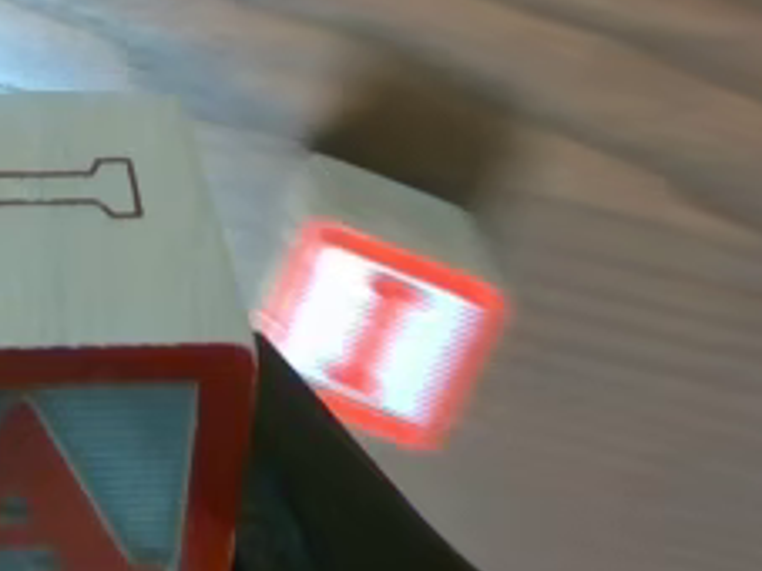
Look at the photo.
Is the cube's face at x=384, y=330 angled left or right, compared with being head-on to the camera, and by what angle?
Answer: right by 8°
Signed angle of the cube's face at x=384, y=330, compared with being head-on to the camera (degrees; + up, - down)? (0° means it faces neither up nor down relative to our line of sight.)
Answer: -27
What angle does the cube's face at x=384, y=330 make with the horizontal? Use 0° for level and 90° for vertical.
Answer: 2°
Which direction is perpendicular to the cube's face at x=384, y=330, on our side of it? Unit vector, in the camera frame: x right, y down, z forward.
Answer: [0.12, 0.42, -0.90]
